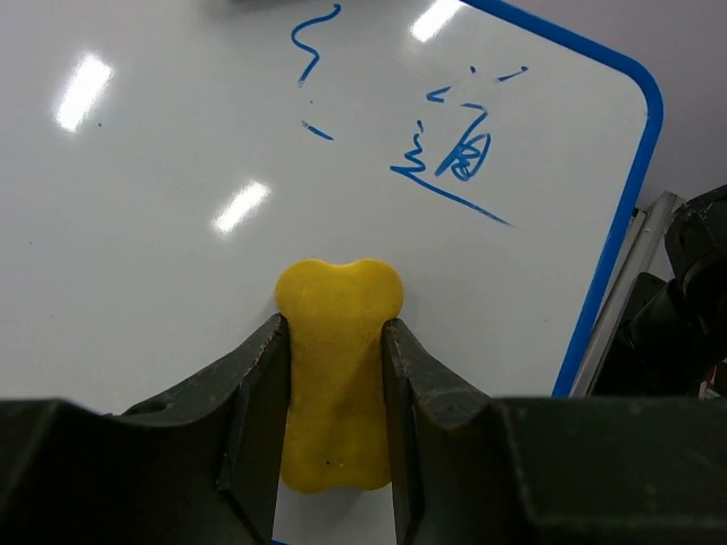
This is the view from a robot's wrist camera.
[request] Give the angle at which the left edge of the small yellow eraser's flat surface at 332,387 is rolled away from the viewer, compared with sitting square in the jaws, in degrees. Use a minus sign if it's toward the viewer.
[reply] -3
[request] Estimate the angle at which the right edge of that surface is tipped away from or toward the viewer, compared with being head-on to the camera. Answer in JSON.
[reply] {"direction": "none", "degrees": 0}
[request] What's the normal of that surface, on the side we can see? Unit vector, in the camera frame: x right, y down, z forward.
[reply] x=0.06, y=-0.03, z=-1.00
